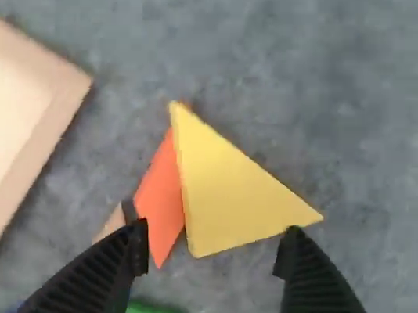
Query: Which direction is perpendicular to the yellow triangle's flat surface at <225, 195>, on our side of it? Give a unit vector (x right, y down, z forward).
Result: [0.23, 0.20, -0.95]
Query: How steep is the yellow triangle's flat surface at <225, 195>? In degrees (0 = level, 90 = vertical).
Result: 5 deg
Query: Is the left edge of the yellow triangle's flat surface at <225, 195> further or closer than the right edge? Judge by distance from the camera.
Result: closer
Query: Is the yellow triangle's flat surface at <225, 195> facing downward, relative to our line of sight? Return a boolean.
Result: true
